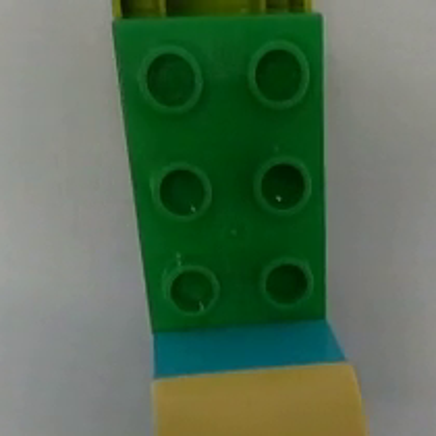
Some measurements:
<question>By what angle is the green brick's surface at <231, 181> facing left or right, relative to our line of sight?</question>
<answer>6° right</answer>
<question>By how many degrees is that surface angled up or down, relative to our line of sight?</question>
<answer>12° down</answer>
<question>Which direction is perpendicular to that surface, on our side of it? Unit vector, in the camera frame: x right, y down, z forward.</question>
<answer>[0.08, 0.24, -0.97]</answer>
